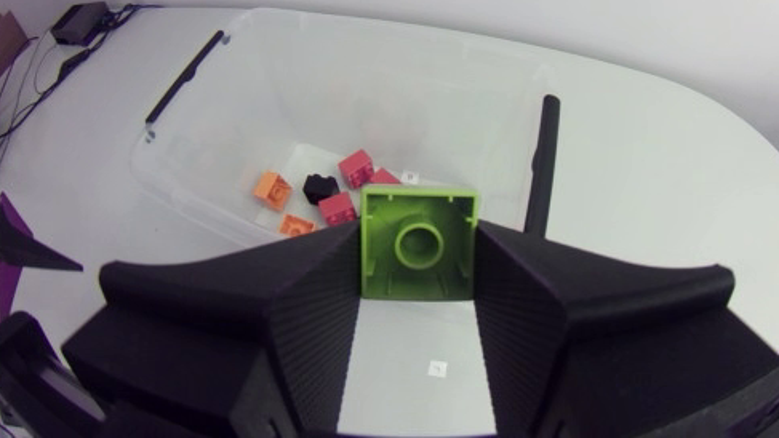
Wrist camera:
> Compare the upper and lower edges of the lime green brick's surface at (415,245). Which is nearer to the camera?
The upper edge.
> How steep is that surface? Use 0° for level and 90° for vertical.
29 degrees.
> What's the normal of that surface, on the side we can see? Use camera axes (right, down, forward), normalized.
[-0.01, 0.12, -0.99]
